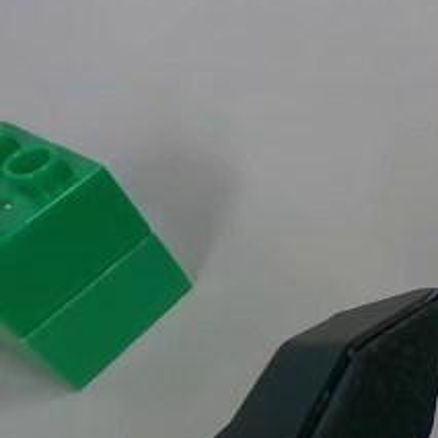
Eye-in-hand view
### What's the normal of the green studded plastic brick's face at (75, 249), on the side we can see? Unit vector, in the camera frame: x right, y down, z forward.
(0.55, 0.28, -0.79)

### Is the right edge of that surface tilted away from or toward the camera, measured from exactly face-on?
away

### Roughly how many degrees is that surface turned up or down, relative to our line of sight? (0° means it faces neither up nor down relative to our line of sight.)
down by 20°

